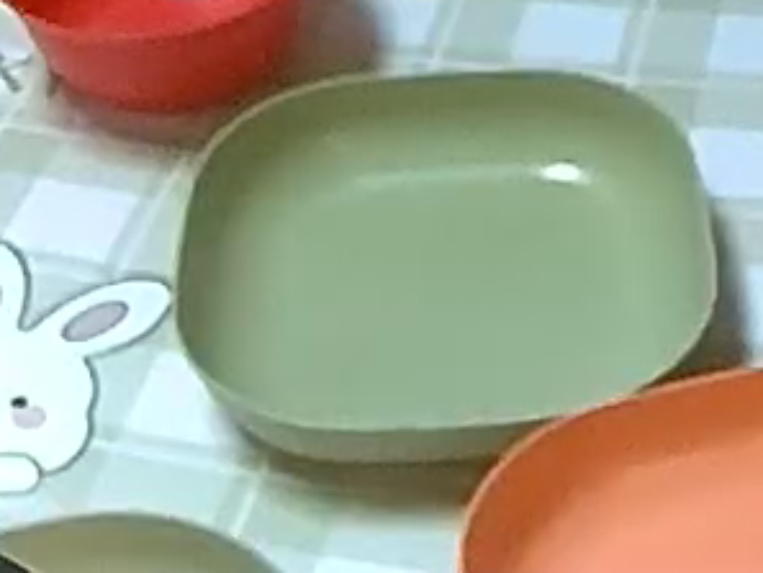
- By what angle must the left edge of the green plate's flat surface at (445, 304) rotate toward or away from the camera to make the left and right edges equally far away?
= turn it 7° toward the camera
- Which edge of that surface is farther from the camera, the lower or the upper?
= the upper edge
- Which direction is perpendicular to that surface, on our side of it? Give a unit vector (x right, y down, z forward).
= (-0.11, -0.67, -0.74)
